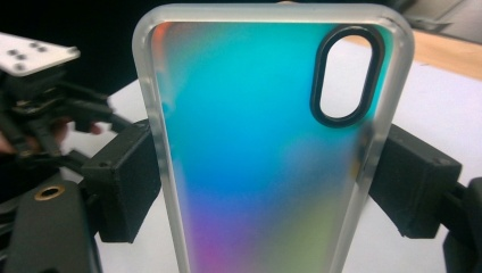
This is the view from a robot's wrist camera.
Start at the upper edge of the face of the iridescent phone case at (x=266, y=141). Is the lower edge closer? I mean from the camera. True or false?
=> false
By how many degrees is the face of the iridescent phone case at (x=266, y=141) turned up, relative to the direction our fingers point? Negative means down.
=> -9
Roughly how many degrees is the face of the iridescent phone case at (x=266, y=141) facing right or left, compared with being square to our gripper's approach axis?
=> left by 2°
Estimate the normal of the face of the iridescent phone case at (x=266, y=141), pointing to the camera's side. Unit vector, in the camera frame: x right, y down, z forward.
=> (-0.02, 0.44, -0.90)
